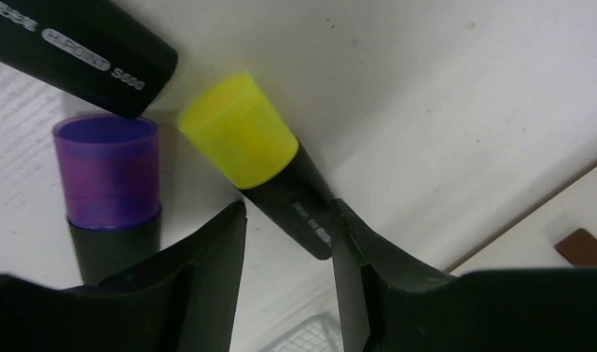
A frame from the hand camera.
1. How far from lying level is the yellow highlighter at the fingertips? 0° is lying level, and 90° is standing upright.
2 degrees
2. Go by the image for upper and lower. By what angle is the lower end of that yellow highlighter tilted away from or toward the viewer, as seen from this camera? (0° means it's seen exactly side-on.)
away from the viewer by 45 degrees
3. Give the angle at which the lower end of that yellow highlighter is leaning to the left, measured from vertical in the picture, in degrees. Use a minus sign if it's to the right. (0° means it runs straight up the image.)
-39
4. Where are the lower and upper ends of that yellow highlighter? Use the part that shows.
[336, 250] and [206, 90]
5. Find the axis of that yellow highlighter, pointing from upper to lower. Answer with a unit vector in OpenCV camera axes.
(0.43, 0.57, 0.70)
